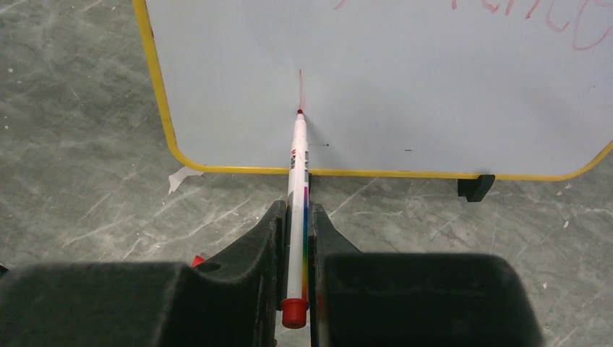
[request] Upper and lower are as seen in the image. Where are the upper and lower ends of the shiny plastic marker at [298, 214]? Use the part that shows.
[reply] [300, 109] and [295, 328]
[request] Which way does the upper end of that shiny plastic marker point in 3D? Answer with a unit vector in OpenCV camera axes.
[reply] [0.00, -0.66, 0.76]
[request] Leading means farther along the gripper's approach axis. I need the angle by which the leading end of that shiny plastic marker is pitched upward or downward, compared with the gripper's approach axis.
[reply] Down by 9°
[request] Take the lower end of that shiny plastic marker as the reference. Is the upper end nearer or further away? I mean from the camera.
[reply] Further away
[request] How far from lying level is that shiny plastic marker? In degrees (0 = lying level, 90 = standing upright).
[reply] 41°
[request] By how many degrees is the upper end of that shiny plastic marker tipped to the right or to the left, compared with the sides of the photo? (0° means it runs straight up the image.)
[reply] Right by 1°
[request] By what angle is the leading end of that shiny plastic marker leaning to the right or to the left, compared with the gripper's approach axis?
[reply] Left by 1°
